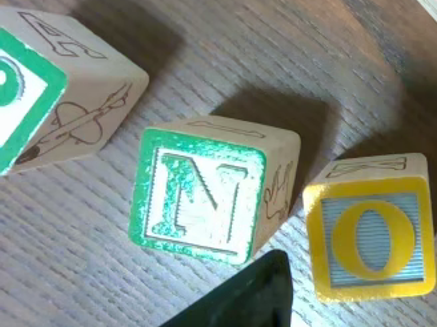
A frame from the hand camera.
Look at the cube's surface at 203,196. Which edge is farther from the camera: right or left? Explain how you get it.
Normal (right, down, forward): (-0.40, 0.20, -0.89)
Result: The left edge
